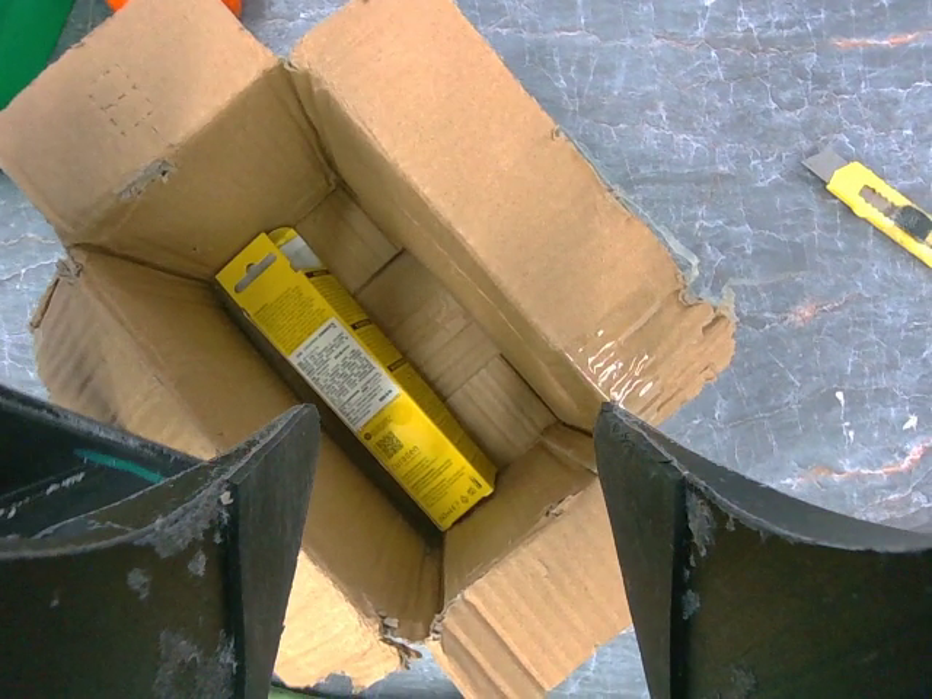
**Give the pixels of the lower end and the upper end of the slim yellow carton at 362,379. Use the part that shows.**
476,506 and 245,246

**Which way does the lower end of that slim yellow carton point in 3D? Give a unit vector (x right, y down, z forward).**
(0.67, 0.74, -0.02)

